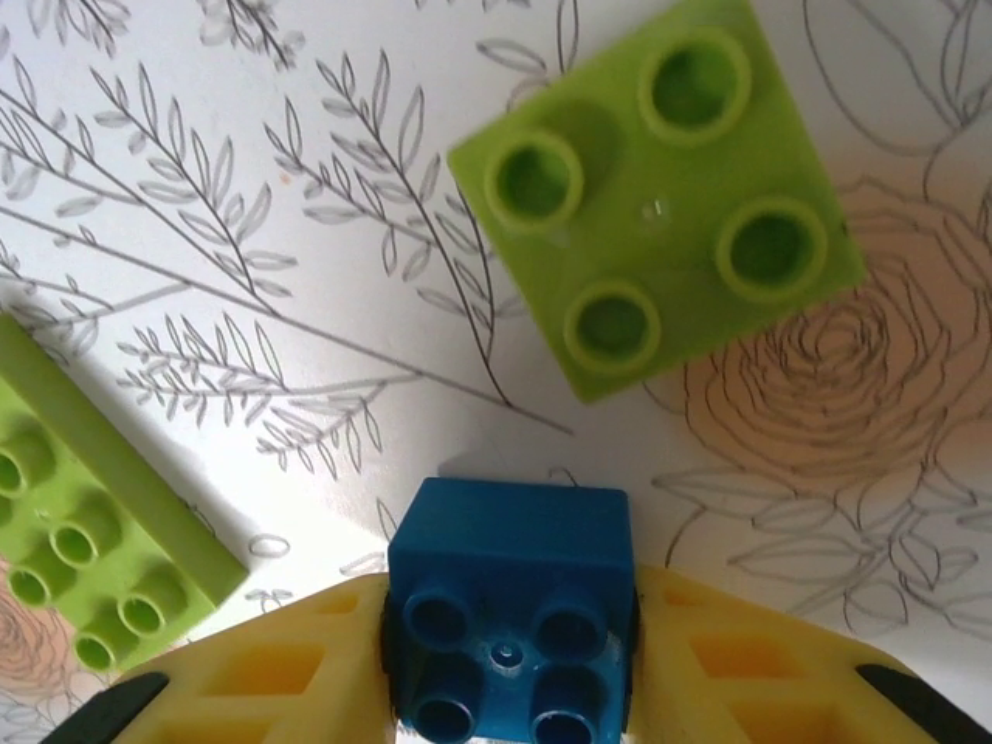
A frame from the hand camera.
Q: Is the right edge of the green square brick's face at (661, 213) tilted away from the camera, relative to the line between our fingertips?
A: nope
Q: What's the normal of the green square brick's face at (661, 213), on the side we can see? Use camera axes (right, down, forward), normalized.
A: x=-0.24, y=0.27, z=-0.93
